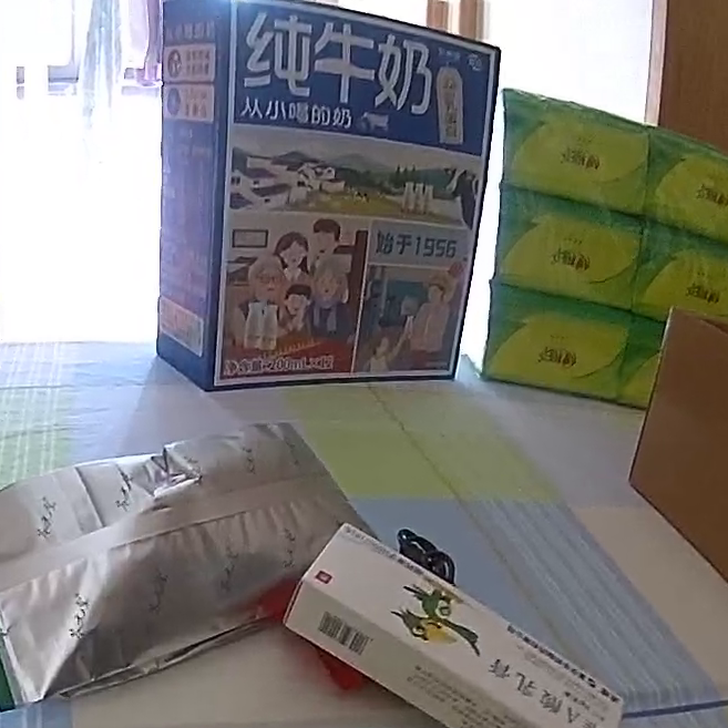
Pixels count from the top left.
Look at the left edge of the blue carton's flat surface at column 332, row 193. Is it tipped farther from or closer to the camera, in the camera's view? closer to the camera
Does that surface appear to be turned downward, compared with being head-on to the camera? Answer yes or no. yes
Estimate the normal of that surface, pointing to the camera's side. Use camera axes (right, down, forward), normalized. x=0.55, y=0.32, z=-0.77
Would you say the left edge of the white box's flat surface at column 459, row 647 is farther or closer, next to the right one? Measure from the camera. closer
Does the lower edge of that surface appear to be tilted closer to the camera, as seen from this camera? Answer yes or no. yes
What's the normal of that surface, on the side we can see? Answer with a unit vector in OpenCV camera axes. x=0.29, y=-0.82, z=-0.49
